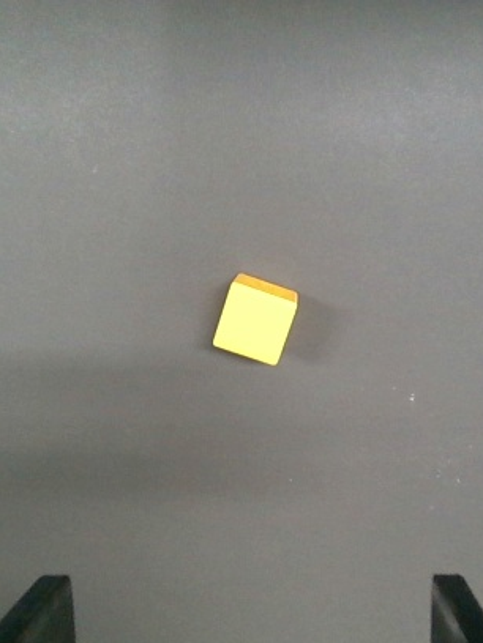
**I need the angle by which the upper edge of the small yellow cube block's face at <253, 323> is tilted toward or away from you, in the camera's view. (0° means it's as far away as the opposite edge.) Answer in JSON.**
{"direction": "toward", "degrees": 11}

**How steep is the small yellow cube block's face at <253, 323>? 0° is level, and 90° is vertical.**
0°

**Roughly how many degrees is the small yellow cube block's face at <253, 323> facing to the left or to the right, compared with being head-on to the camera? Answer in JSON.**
{"direction": "left", "degrees": 3}

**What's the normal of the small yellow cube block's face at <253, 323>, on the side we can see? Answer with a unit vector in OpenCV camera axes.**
(-0.08, 0.19, -0.98)

